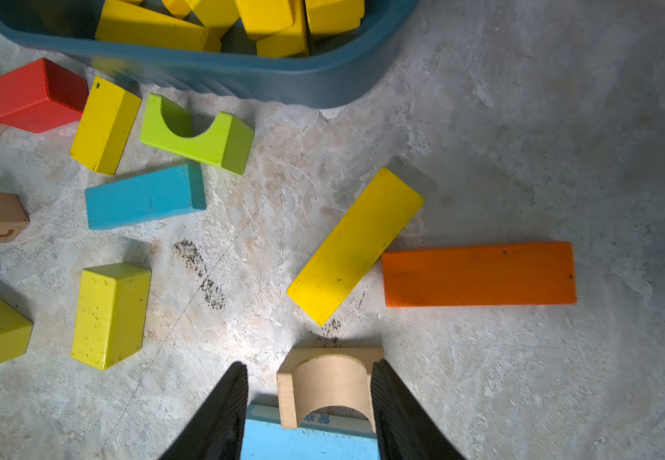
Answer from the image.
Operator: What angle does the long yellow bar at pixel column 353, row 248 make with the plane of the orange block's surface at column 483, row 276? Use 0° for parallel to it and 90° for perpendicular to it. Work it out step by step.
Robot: Ends: upper column 405, row 183; lower column 304, row 311
Axis, lower to upper (right, down, forward): (0.63, -0.77, -0.08)
Other normal: (-0.10, 0.02, -1.00)
Result: 0 degrees
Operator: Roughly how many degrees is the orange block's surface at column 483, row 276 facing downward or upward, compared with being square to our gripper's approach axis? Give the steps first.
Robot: Normal (right, down, forward): (-0.10, 0.02, -1.00)
Fingers: (-0.10, -0.45, 0.89)
Result: 26 degrees up
